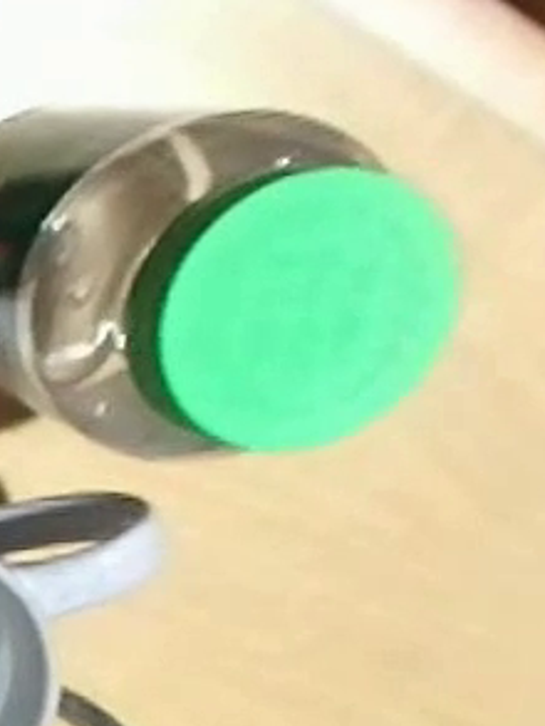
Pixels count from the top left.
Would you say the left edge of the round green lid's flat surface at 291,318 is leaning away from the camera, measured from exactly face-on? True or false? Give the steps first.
Normal (right, down, forward): x=0.35, y=0.20, z=-0.91
Result: False

